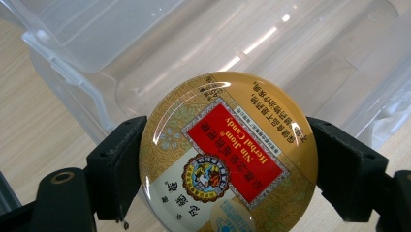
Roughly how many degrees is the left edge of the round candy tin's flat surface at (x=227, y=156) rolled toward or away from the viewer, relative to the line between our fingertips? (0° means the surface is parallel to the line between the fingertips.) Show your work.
Normal (right, down, forward): x=0.00, y=-0.11, z=-0.99
Line between the fingertips: x=1.00, y=0.00, z=0.00
Result: 0 degrees
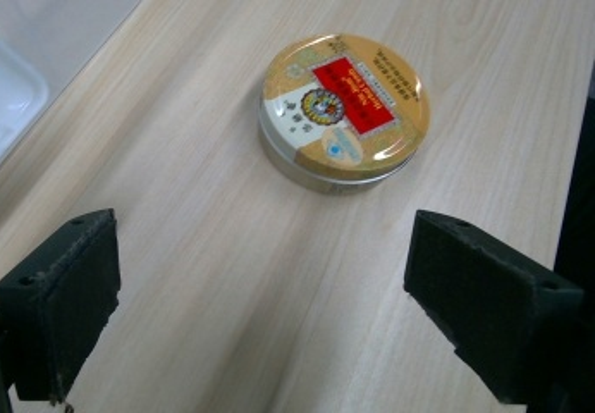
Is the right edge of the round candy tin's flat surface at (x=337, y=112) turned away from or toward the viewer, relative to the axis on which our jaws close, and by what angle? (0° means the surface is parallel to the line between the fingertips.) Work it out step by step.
Normal (right, down, forward): x=0.21, y=-0.38, z=-0.90
Line between the fingertips: x=0.98, y=0.00, z=0.18
Result: away by 3 degrees
